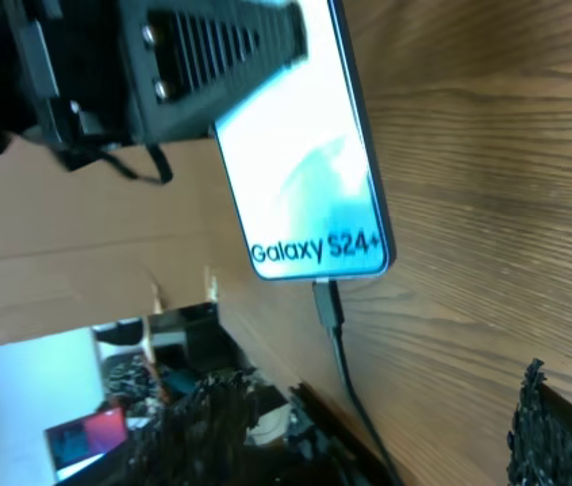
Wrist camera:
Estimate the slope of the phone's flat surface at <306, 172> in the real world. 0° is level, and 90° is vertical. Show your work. Normal (right, down, forward): x=-0.65, y=0.28, z=-0.71
Up: x=-0.91, y=0.16, z=-0.39
Result: 25°
